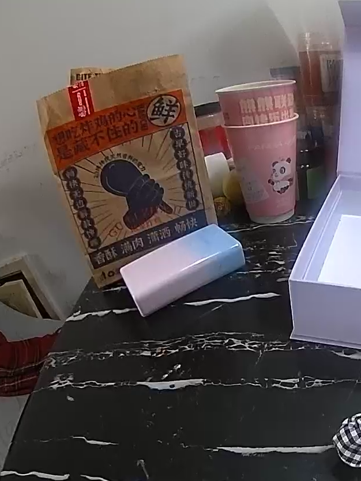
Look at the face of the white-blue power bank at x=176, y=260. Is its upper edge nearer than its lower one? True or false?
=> False
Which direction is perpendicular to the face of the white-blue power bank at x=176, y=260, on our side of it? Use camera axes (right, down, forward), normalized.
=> [-0.28, -0.83, -0.48]
